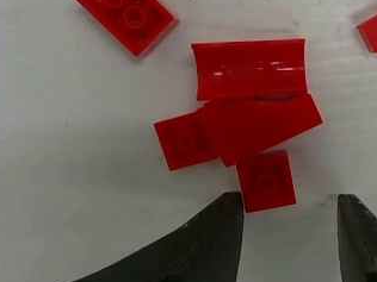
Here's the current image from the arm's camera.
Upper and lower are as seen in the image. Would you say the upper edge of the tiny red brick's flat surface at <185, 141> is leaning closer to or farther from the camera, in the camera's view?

closer

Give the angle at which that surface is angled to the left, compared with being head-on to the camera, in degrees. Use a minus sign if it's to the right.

12

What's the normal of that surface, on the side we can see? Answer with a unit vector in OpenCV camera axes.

x=-0.20, y=0.19, z=-0.96

